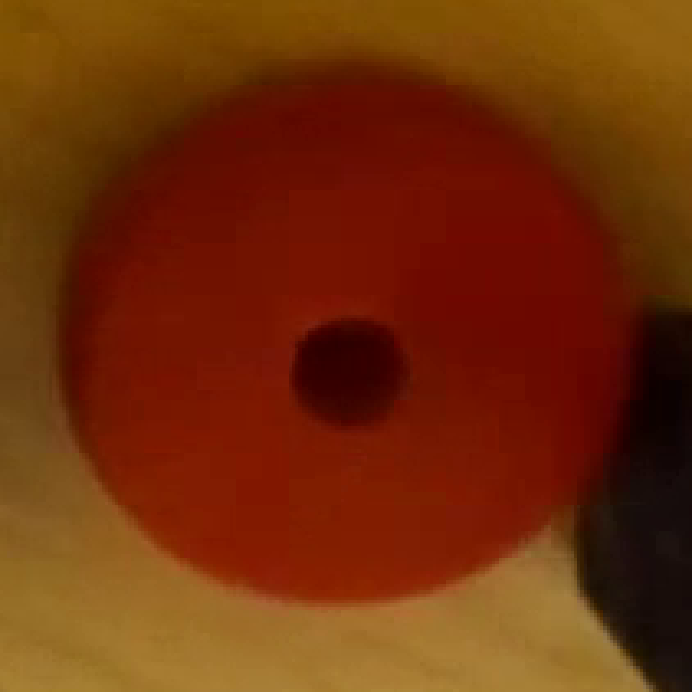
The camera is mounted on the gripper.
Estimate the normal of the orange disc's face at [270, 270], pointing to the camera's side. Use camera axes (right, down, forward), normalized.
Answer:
x=0.14, y=0.43, z=-0.89
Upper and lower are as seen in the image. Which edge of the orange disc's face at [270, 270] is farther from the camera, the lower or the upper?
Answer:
lower
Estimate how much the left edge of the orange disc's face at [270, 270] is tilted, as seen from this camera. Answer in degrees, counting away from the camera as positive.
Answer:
-7
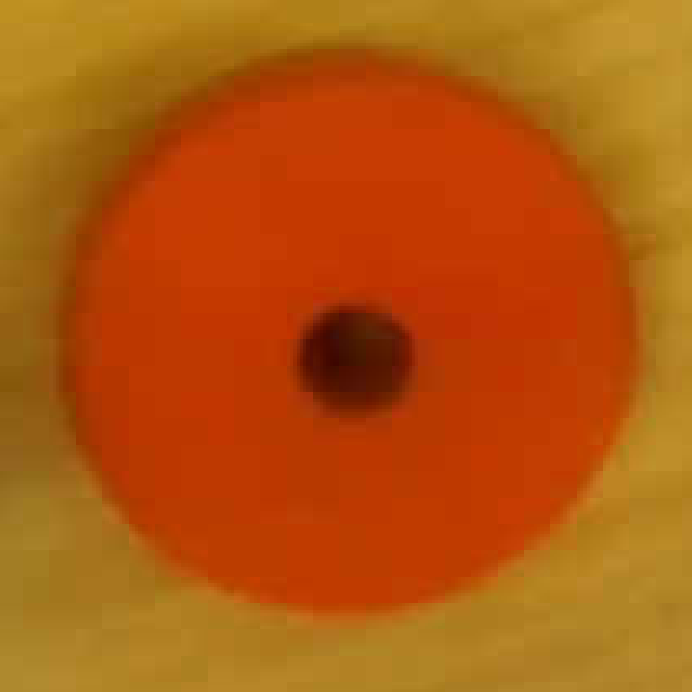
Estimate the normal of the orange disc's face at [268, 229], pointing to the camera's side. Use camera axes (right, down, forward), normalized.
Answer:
x=0.07, y=0.31, z=-0.95
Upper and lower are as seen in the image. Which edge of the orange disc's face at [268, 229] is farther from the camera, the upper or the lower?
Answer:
lower
